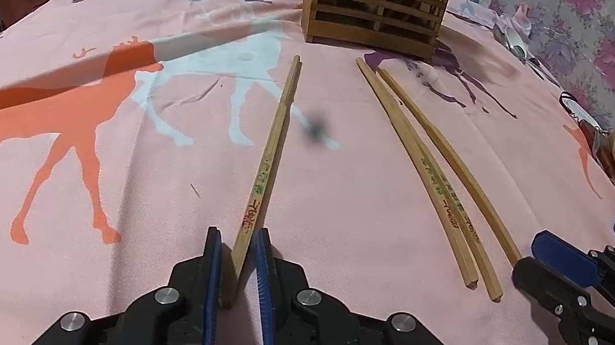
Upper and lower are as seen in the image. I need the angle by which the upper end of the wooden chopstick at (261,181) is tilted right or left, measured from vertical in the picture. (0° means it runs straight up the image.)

17° right

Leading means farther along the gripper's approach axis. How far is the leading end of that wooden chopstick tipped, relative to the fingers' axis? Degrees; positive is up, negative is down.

30

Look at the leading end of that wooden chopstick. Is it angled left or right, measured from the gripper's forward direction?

right

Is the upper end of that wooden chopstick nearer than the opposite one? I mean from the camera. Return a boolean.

false

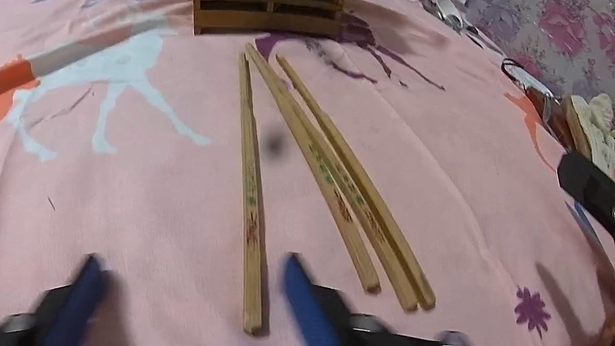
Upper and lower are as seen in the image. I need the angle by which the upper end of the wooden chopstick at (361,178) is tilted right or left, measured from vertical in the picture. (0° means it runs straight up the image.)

31° left

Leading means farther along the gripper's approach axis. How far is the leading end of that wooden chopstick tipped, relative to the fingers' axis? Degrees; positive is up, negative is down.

31

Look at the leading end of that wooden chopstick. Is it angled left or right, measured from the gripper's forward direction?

left

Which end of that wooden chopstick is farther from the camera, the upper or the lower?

the upper end

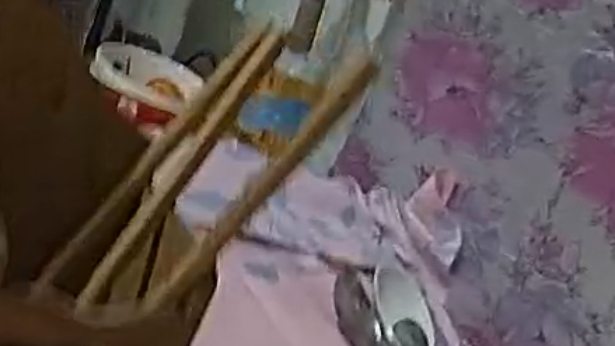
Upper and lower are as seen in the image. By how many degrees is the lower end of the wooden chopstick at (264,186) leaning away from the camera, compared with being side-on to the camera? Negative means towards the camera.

17

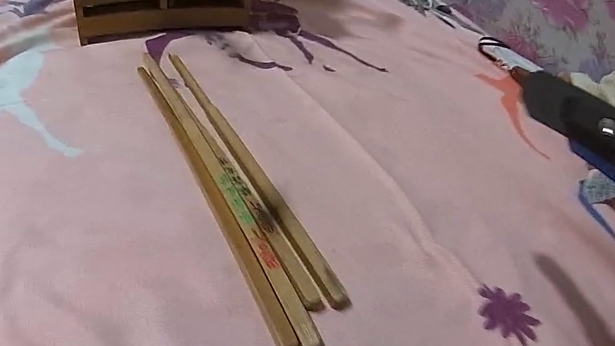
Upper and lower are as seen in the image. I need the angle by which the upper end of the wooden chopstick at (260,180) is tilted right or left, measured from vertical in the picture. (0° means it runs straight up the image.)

34° left

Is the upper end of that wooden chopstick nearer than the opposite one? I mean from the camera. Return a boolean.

false

